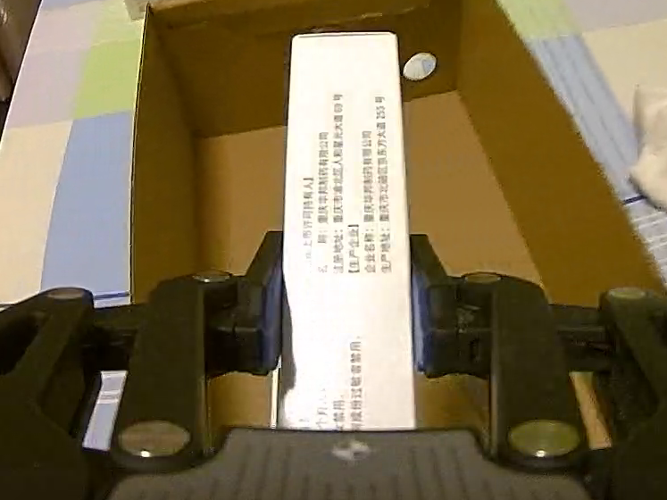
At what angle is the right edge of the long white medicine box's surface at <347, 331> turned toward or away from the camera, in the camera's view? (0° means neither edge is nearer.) Toward the camera by 3 deg.
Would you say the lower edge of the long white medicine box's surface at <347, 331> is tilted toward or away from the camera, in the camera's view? Toward the camera.
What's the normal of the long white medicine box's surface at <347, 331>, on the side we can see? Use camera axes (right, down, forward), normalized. [-0.08, -0.26, -0.96]
